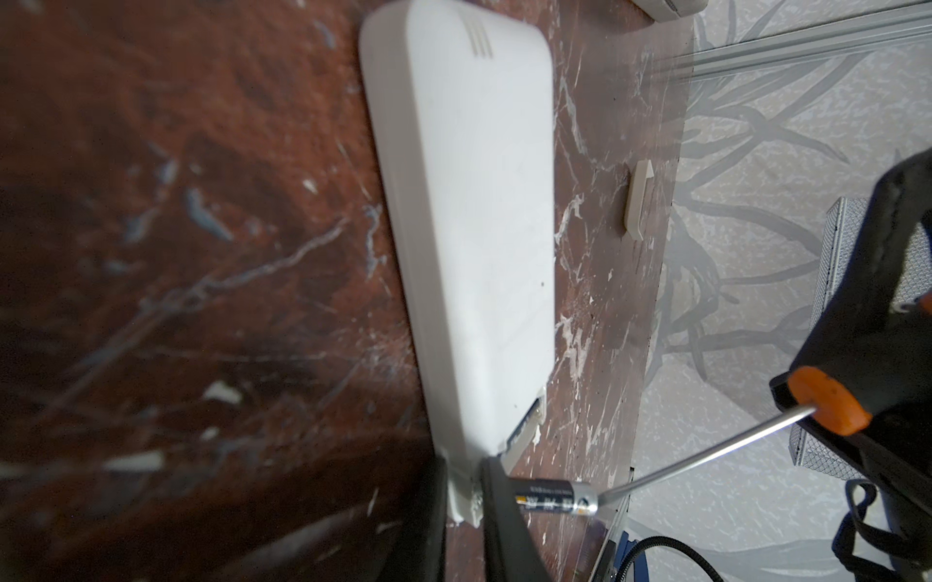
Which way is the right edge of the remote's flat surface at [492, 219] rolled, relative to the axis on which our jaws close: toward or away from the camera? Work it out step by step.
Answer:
Normal (right, down, forward): (0.76, 0.17, -0.62)
Line between the fingertips: (1.00, 0.00, 0.02)
Result: Away from the camera.
